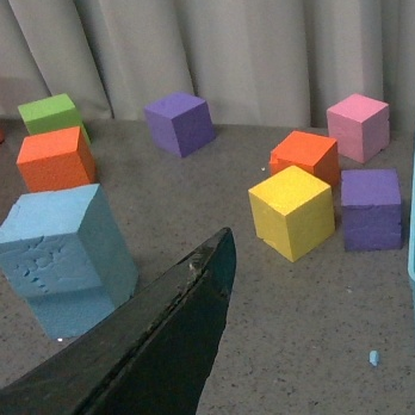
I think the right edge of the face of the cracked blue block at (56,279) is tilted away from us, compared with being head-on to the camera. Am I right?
no
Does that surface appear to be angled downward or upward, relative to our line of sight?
down
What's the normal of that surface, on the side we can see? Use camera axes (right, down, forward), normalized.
(-0.08, 0.66, -0.74)
